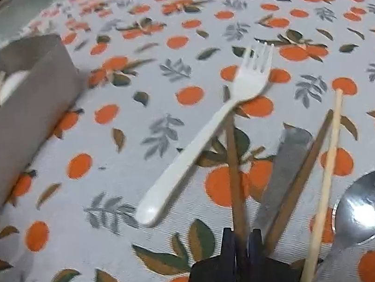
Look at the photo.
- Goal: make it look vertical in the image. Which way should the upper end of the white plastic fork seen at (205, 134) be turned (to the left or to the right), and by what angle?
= turn it 38 degrees to the left
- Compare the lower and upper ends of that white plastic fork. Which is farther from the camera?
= the upper end
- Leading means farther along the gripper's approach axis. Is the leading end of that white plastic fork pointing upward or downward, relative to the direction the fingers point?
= upward
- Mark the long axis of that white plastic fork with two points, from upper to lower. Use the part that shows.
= (276, 49) and (138, 223)
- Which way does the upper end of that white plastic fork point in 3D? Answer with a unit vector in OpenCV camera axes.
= (0.57, -0.70, 0.43)
